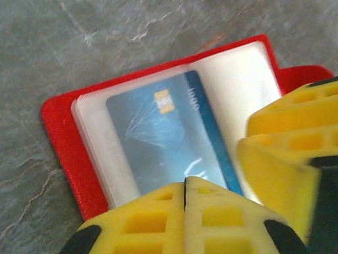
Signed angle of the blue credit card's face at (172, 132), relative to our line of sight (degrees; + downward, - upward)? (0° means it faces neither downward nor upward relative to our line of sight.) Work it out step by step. Normal (right, down, forward): [0.43, -0.12, -0.90]
Result: -6
